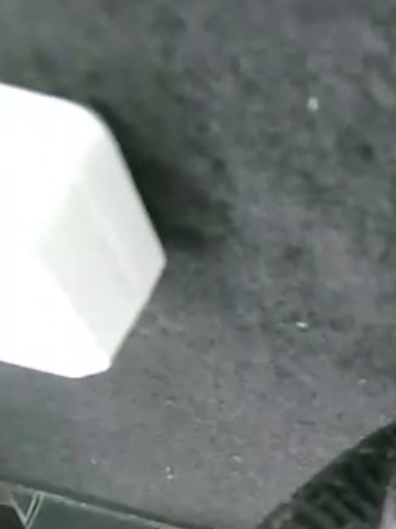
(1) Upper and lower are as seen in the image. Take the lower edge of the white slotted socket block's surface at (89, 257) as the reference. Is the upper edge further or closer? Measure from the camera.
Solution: Closer.
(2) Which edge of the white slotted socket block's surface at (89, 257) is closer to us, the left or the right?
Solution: The left edge.
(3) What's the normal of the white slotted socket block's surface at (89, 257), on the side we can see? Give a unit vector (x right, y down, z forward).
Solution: [0.90, 0.19, -0.39]
